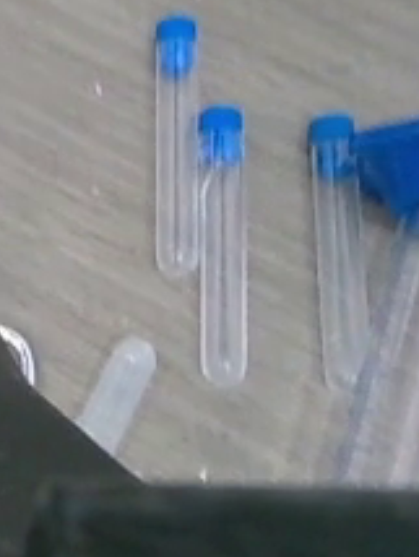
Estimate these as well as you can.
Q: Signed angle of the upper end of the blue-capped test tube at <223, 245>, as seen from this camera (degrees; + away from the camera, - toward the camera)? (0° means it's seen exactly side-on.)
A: 17
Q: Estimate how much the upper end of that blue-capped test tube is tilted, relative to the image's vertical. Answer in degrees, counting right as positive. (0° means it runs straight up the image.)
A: -1
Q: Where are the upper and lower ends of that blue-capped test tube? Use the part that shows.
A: <221, 107> and <224, 384>
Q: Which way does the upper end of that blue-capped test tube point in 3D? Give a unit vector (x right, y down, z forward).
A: [0.00, -0.96, 0.26]
